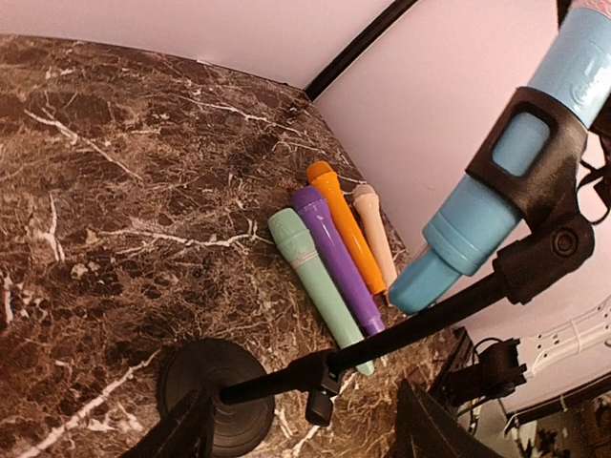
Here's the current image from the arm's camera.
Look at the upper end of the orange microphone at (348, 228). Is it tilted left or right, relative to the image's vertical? left
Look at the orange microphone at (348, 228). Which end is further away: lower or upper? upper
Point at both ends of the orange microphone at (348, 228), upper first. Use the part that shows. (315, 163) and (380, 293)
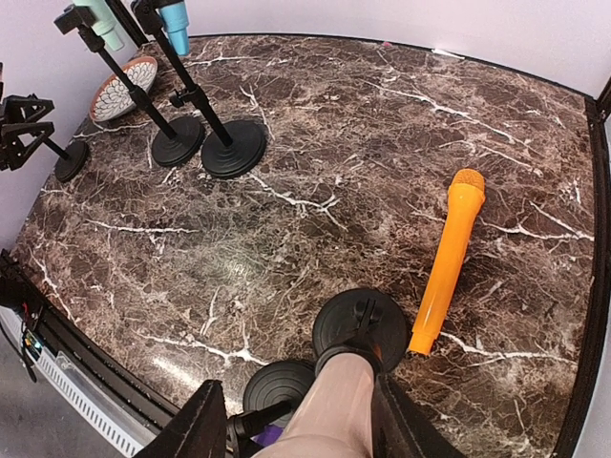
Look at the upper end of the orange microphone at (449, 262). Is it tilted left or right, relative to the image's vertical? right
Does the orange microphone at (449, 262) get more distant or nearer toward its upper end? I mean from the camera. more distant
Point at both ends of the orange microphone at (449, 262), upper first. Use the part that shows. (472, 169) and (417, 352)
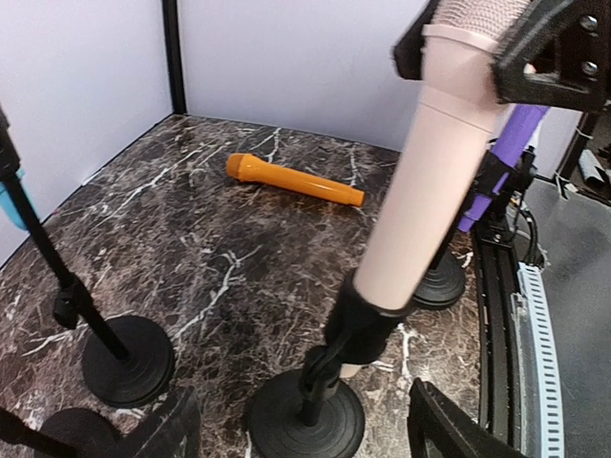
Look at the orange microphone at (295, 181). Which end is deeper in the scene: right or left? left
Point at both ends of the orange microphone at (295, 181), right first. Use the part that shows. (363, 199) and (227, 163)
